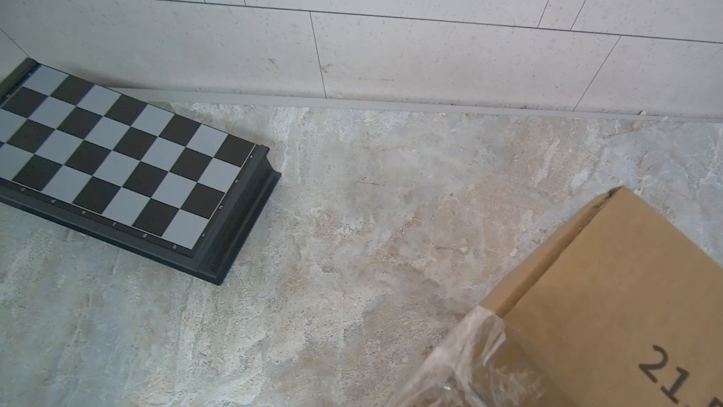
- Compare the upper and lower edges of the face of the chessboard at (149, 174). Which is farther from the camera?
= upper
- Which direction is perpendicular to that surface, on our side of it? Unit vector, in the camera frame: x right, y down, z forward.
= (-0.07, -0.53, -0.85)
